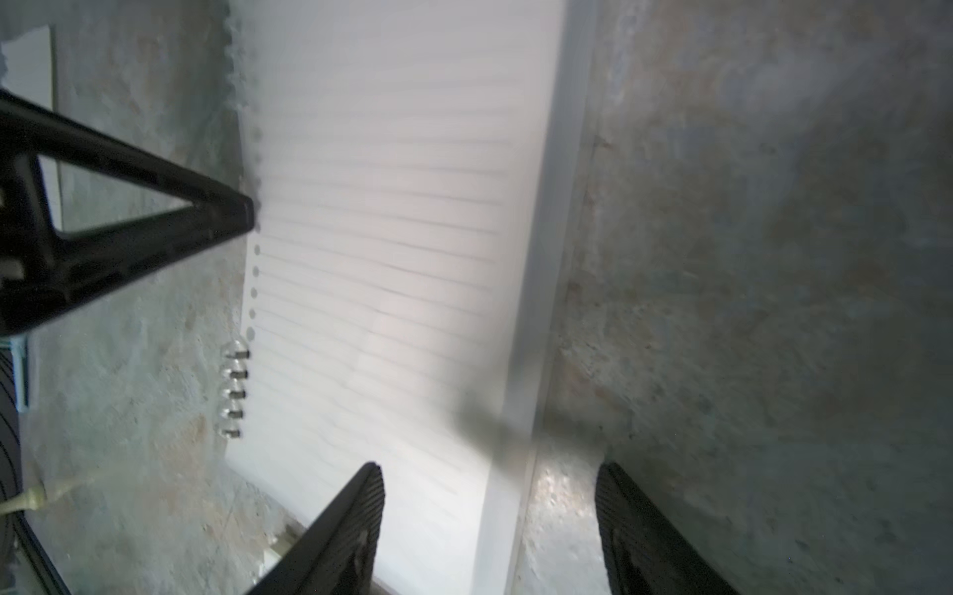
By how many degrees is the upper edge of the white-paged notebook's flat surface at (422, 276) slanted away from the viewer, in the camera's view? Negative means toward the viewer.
-3
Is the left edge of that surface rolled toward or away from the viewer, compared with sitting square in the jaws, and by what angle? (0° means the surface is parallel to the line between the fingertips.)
away from the viewer by 26 deg
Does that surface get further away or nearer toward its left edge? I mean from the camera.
further away
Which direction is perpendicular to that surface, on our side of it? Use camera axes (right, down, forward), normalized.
(-0.46, 0.09, -0.89)
